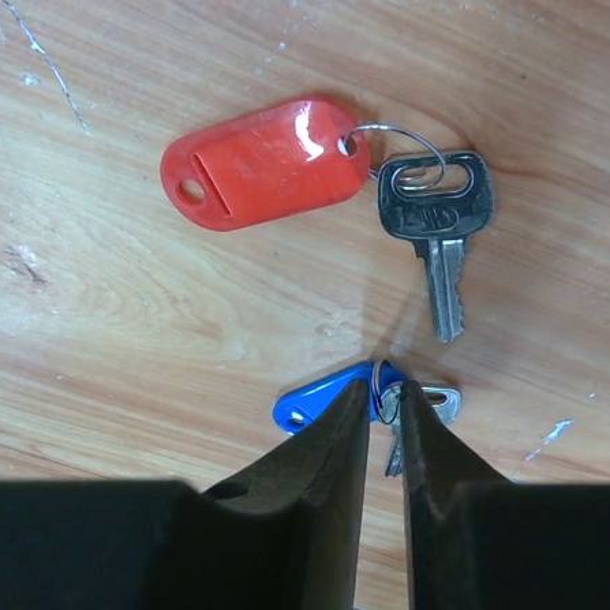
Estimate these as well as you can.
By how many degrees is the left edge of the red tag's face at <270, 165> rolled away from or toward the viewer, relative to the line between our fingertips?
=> Away by 10 deg.
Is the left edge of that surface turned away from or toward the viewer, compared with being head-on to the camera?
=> Away.
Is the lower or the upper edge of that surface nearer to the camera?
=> Upper.
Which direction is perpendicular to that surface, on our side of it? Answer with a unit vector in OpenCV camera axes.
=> [-0.32, 0.59, -0.74]
